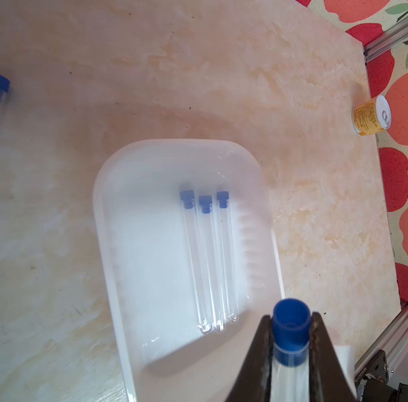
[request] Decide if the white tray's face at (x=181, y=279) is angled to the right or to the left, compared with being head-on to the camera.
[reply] Right.
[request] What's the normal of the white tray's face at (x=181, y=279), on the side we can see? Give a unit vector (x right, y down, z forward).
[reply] (0.35, -0.08, -0.93)
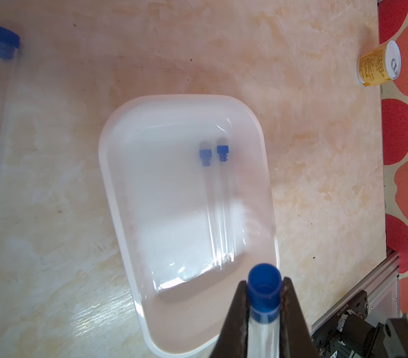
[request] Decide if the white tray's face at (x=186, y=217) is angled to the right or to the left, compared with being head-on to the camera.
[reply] Right.
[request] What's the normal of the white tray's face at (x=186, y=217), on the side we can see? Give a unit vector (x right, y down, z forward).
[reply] (0.33, 0.06, -0.94)
